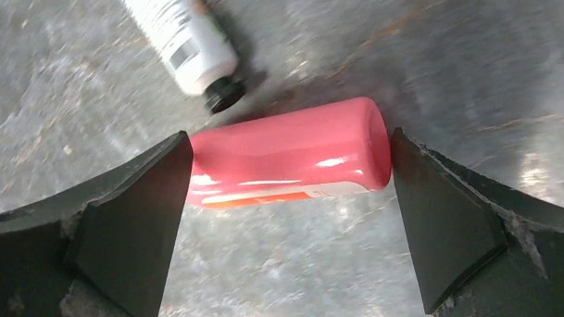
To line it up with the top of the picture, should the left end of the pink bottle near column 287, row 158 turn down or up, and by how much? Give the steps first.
Ends: left column 183, row 174; right column 389, row 143
Result: Turn it 9° up
